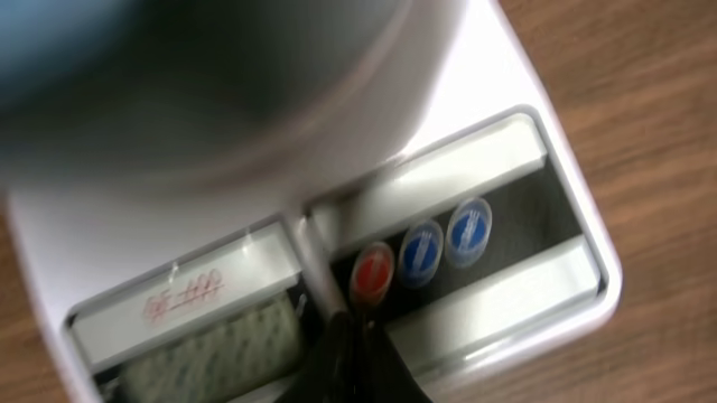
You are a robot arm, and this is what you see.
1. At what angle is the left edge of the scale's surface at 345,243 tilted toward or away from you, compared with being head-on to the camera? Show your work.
Normal (right, down, forward): x=-0.03, y=-0.01, z=-1.00
Result: away by 4 degrees
